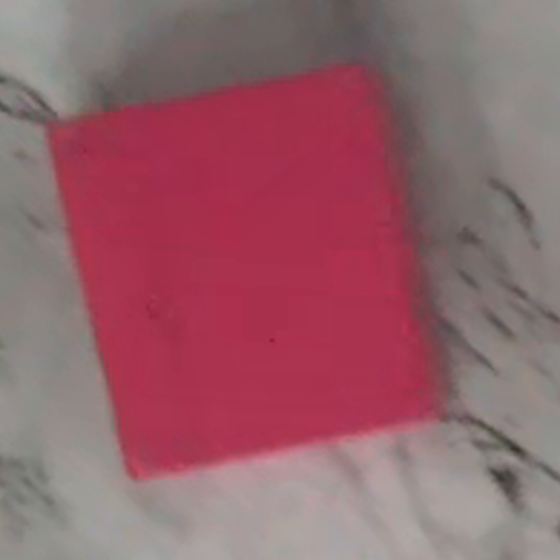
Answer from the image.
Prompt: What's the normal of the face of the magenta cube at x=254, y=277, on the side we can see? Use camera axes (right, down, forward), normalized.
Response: [-0.16, 0.05, -0.99]

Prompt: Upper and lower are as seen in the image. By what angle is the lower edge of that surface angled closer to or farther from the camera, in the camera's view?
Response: farther by 3 degrees

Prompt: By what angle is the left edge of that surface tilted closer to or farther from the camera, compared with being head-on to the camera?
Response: farther by 10 degrees

